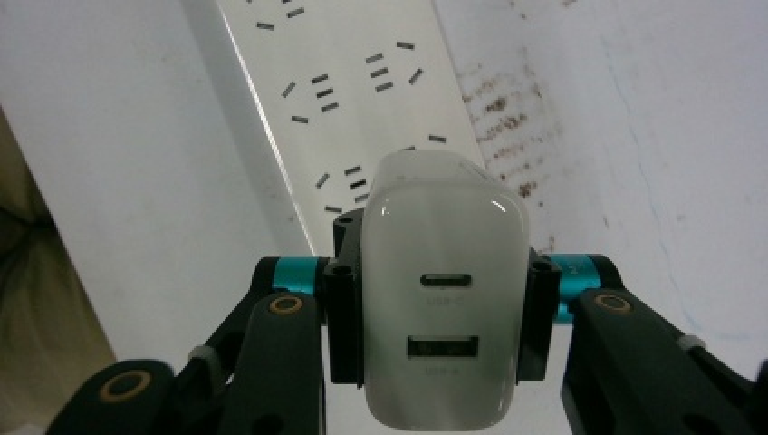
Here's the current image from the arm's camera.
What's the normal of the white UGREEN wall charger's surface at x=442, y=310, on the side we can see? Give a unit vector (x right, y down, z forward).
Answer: x=-0.02, y=0.24, z=-0.97
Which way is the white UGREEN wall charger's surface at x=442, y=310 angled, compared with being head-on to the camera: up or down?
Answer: Down
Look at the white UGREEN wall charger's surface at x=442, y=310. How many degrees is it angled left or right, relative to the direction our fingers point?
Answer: 2° left
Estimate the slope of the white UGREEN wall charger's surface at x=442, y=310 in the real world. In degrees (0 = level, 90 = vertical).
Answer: 7°
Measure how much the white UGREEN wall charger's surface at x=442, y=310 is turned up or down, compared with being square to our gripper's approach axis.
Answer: 4° up
